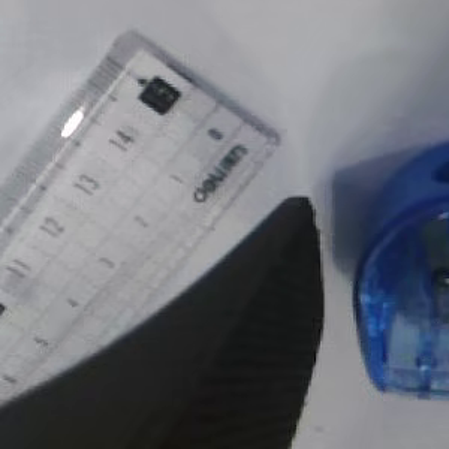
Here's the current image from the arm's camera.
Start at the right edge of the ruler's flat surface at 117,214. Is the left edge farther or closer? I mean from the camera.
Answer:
Farther.
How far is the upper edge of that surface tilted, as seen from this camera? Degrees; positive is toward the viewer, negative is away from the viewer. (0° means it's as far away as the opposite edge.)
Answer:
33
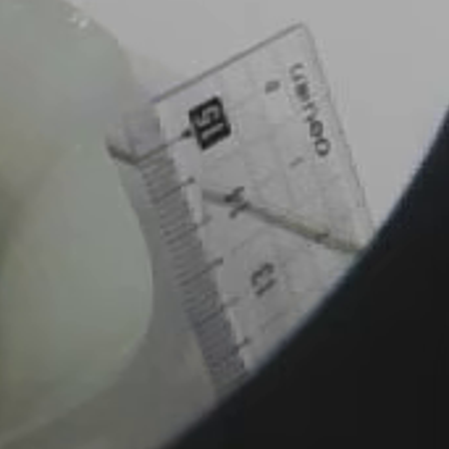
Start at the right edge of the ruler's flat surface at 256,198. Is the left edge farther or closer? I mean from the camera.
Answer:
Closer.
